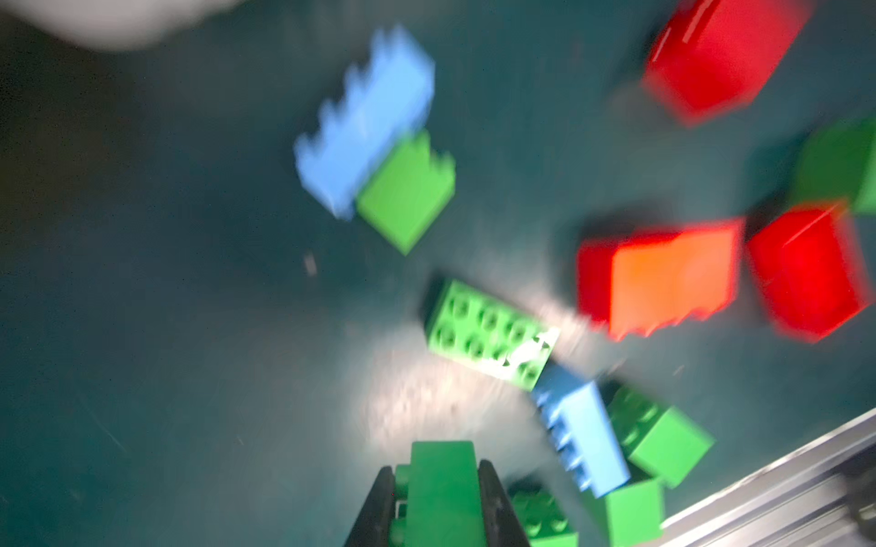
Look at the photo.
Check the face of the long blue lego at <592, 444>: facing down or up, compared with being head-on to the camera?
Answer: down
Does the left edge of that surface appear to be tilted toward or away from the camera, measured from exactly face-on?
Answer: toward
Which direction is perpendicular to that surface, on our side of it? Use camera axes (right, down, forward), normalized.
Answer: [0.13, 0.10, -0.99]
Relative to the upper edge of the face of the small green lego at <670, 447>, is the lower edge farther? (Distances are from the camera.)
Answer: yes
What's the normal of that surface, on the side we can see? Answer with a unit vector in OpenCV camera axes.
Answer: [0.05, 0.13, -0.99]
